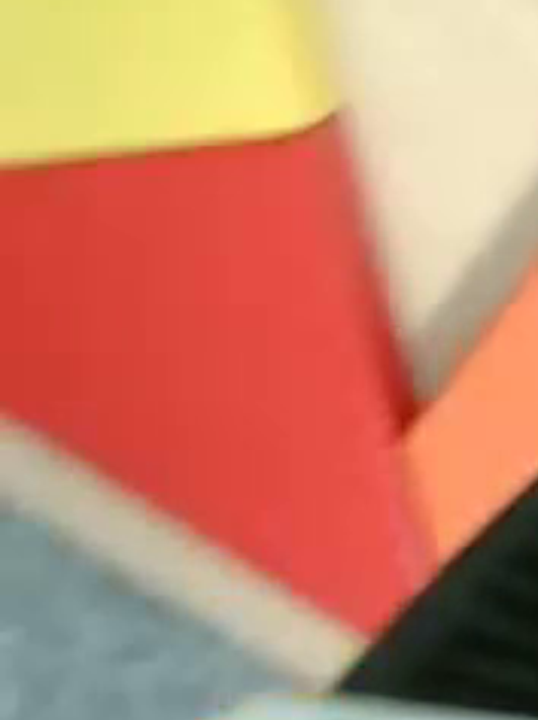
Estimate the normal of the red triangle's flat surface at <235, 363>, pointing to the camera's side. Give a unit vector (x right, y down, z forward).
x=-0.42, y=0.42, z=-0.81
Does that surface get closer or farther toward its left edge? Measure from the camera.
farther
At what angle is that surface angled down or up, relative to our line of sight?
down by 28°
